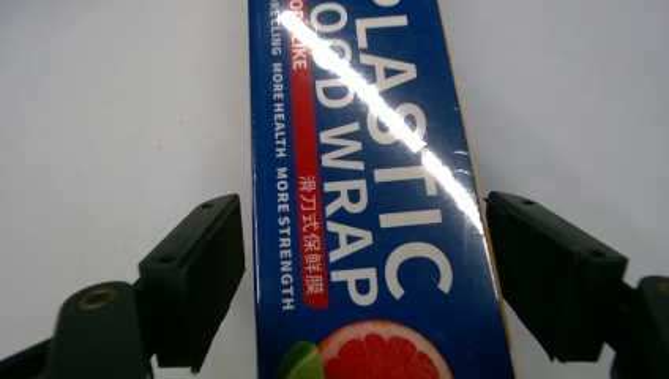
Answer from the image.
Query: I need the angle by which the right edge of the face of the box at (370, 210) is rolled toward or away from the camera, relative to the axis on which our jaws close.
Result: toward by 1°
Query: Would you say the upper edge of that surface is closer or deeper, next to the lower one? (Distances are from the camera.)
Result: deeper
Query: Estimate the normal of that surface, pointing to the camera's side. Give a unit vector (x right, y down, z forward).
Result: x=0.00, y=-0.26, z=-0.97
